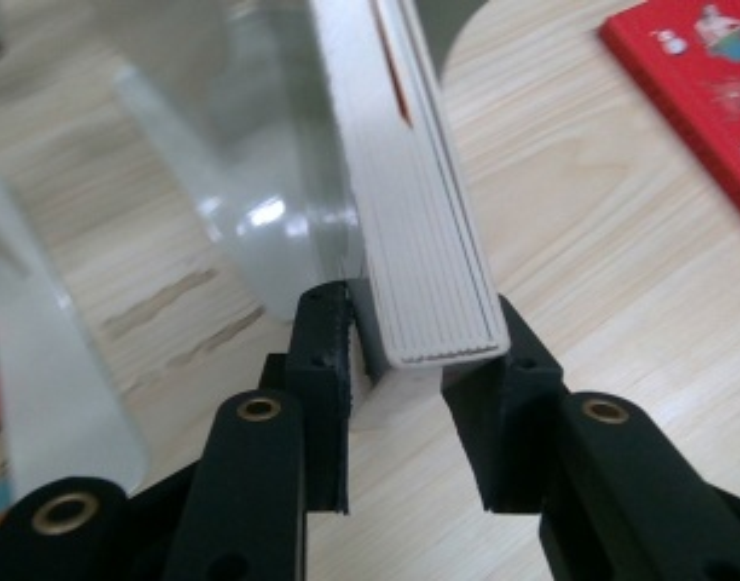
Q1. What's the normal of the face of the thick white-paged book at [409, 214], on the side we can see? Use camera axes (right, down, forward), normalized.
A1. [0.06, -0.36, -0.93]

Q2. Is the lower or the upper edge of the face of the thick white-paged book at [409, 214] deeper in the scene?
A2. upper

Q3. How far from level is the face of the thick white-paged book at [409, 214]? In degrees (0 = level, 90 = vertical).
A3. 4 degrees

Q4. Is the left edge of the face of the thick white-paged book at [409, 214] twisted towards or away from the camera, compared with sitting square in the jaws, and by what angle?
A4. 2 degrees towards

